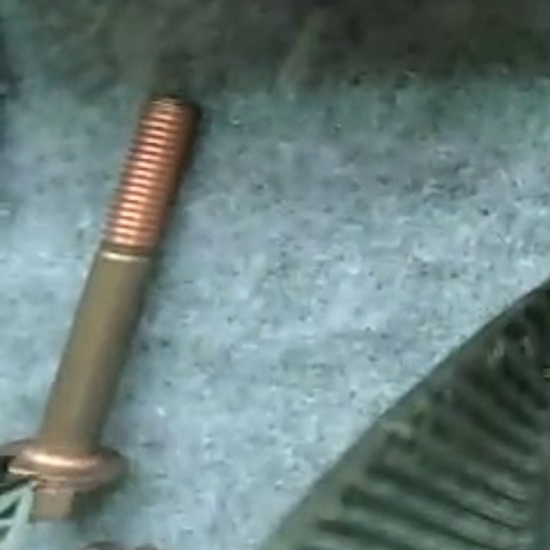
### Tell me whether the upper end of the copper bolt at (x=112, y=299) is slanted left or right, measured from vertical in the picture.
right

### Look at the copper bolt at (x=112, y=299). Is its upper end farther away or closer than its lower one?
closer

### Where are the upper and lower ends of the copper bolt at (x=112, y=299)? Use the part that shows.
(x=176, y=99) and (x=46, y=519)

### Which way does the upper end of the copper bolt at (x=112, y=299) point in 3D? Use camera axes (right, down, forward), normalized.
x=0.23, y=-0.96, z=-0.12

